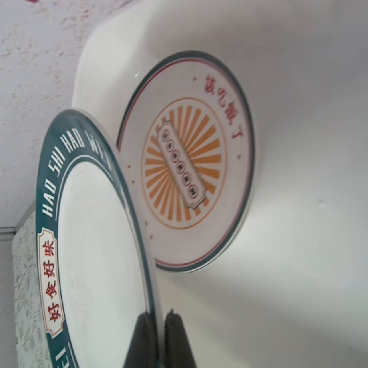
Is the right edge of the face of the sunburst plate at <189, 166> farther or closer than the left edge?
closer
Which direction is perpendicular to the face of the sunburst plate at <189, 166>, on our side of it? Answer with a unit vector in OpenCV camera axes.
[-0.72, -0.05, -0.70]
